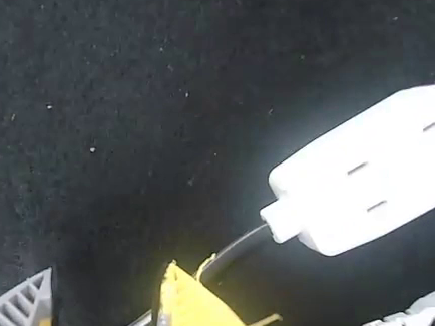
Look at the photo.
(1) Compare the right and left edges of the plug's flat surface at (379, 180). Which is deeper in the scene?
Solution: right
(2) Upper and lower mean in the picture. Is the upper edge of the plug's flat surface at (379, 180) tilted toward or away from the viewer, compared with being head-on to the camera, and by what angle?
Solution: 8° toward
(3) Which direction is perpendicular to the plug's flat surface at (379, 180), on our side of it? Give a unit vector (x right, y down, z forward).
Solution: (0.27, 0.07, -0.96)
